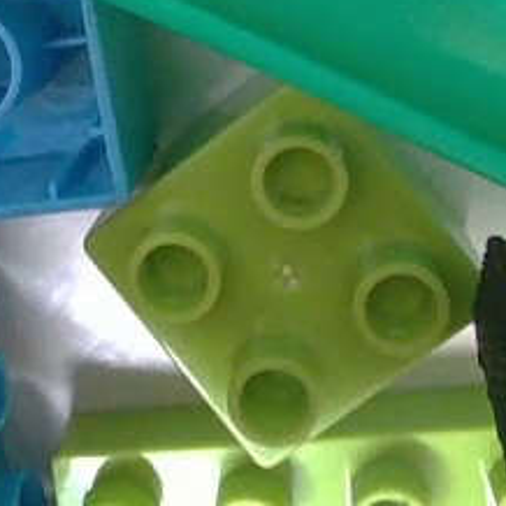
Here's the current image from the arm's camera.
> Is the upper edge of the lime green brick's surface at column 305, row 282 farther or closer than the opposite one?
closer
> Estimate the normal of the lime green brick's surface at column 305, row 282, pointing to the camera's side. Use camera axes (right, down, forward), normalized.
x=-0.09, y=0.41, z=-0.91
